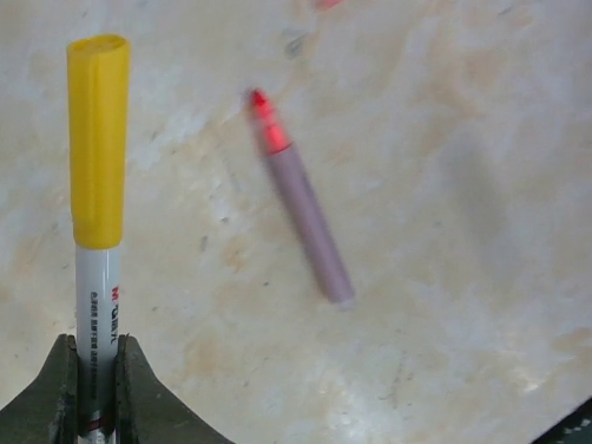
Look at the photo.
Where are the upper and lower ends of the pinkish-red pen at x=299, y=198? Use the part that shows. x=253, y=91 and x=345, y=306
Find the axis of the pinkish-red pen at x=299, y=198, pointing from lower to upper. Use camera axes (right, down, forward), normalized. x=-0.36, y=-0.84, z=-0.40
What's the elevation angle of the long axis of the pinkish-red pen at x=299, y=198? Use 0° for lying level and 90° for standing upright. 1 degree
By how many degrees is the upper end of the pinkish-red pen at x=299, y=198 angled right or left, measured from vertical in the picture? 23 degrees left
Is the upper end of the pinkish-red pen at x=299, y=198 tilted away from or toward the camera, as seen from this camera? toward
